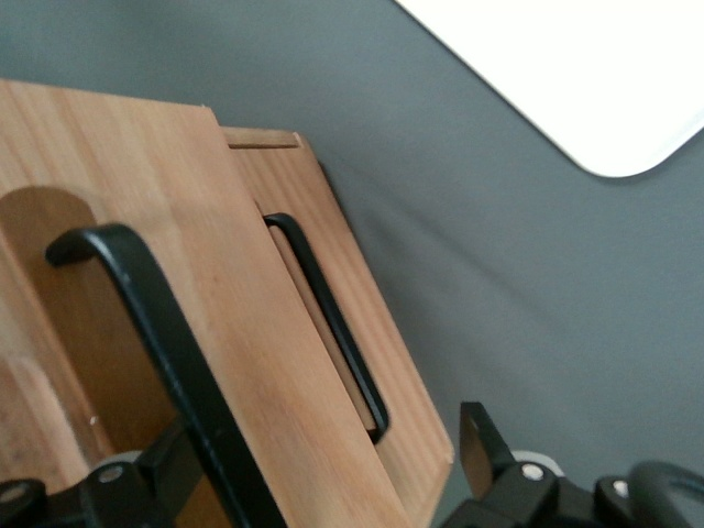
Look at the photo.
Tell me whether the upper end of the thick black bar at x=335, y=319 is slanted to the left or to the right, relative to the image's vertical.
left

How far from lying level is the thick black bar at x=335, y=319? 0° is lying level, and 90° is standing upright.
2°

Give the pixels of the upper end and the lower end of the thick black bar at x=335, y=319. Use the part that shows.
x=282, y=208 and x=390, y=435

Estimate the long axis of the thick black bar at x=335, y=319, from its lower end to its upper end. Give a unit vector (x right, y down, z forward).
[-0.43, -0.90, 0.02]

